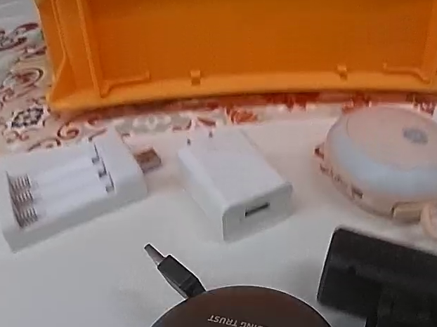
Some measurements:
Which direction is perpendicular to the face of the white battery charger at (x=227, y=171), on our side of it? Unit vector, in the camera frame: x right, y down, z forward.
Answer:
(-0.03, -0.74, -0.67)
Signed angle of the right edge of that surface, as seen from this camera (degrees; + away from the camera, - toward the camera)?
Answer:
-2
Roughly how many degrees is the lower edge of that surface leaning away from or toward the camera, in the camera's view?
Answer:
47° toward the camera
